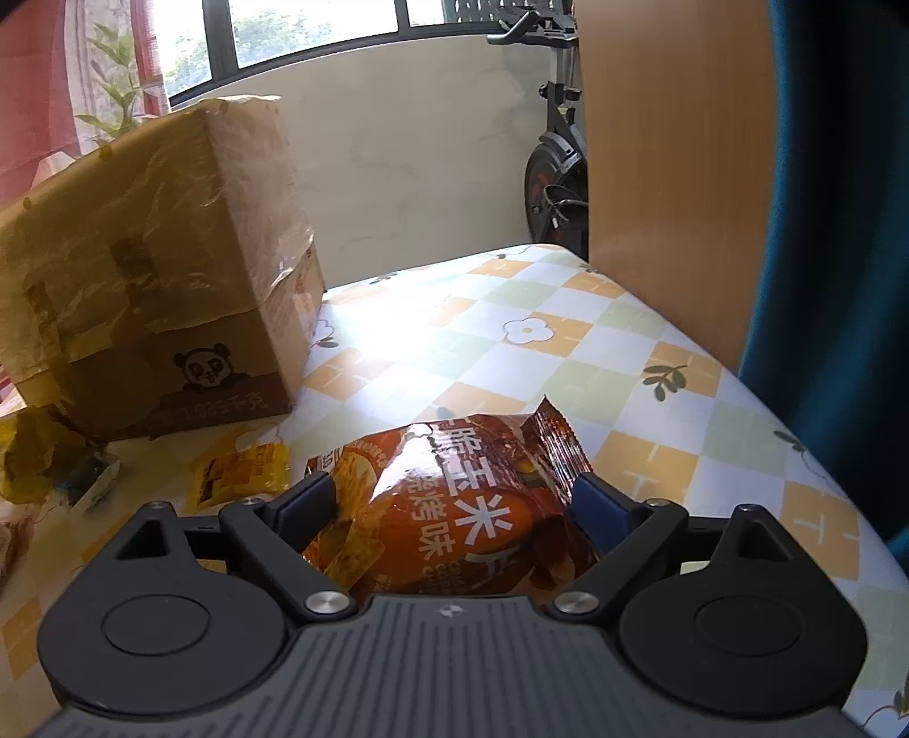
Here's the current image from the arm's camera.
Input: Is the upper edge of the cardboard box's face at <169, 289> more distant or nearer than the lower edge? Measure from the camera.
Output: Nearer
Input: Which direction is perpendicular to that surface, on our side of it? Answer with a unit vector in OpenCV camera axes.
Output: (0.18, 0.55, -0.82)
